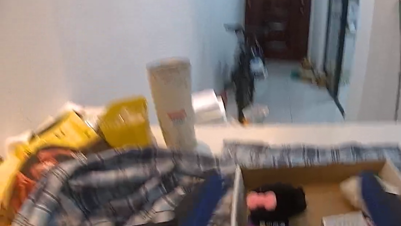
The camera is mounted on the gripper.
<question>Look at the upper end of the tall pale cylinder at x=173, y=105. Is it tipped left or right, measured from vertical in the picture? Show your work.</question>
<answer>Ends: upper x=167, y=59; lower x=183, y=151
Result: left</answer>
